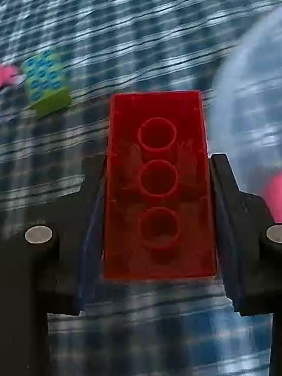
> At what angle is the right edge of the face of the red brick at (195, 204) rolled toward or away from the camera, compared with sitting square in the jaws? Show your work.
Normal (right, down, forward): (-0.15, -0.32, -0.94)
Line between the fingertips: (1.00, 0.01, -0.06)
Result: Toward by 6°
